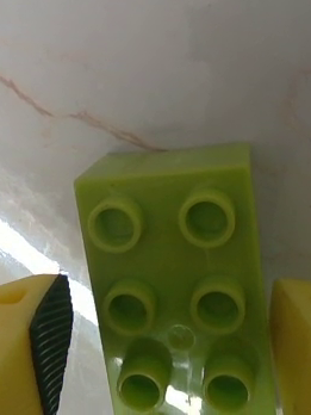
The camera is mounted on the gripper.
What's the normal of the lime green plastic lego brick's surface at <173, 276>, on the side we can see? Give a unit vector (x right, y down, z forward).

(-0.19, 0.33, -0.93)

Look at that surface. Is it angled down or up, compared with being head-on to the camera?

Down

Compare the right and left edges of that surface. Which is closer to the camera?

Right

